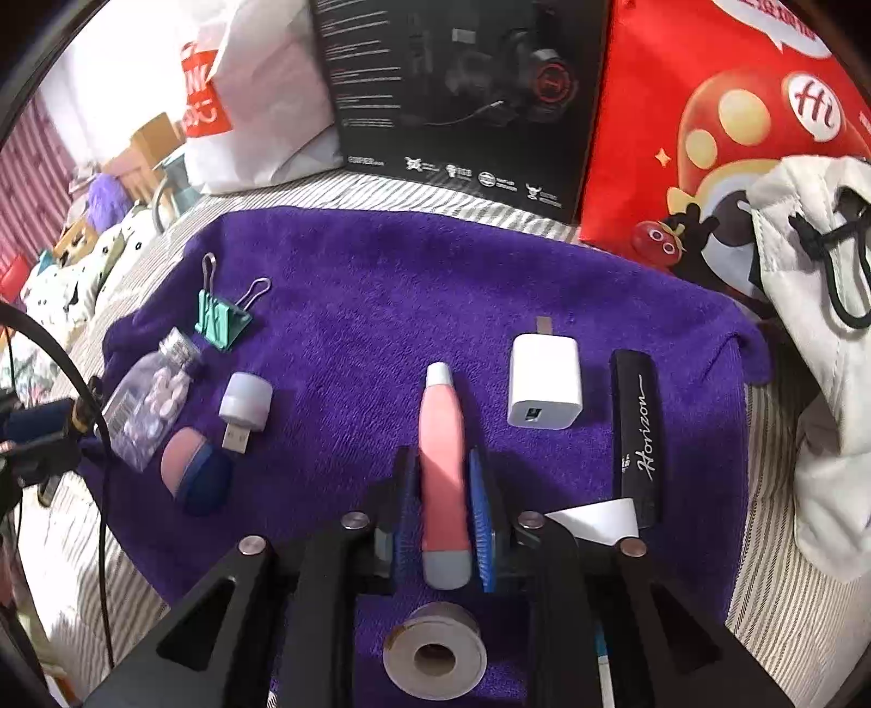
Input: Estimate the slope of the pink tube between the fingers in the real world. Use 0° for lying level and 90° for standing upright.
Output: 0 degrees.
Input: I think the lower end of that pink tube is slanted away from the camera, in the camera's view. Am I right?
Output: No.
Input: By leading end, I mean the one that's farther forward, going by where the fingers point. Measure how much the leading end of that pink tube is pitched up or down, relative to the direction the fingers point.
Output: 45 degrees up.
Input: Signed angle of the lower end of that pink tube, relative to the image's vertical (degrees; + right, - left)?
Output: 3
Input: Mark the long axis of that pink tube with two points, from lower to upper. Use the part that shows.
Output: 449,590 and 437,362
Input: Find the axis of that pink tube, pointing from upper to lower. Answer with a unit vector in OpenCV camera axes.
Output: (0.04, 0.83, -0.55)
